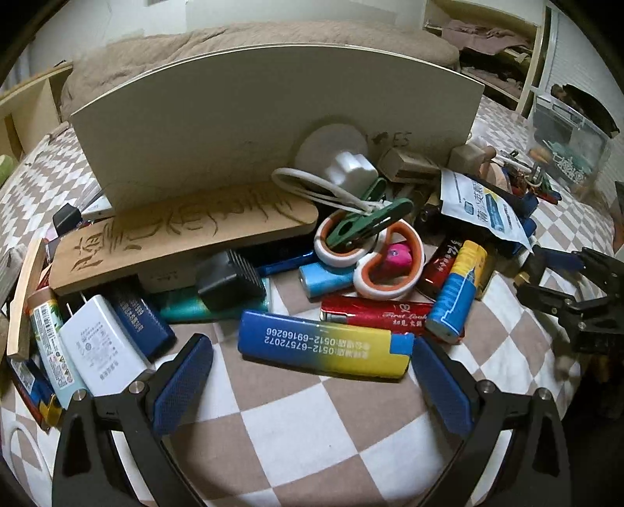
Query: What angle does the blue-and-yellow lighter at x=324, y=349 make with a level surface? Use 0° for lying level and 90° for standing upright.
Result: 0°
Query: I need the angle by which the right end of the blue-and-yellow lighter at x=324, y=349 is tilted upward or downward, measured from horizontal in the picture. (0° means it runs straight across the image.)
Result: downward by 9°
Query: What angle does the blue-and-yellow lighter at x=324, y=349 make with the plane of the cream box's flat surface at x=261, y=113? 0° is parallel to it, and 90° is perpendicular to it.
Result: 34°
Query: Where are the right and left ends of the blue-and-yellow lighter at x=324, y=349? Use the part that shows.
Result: x=411, y=359 and x=237, y=331
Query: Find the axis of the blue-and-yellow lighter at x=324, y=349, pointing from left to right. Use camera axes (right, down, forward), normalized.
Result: [0.98, 0.15, -0.10]
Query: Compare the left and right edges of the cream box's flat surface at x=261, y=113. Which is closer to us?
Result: the left edge
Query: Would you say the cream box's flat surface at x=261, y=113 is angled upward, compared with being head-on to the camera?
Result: no
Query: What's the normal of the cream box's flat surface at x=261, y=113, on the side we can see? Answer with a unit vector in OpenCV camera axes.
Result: [0.40, 0.73, -0.56]
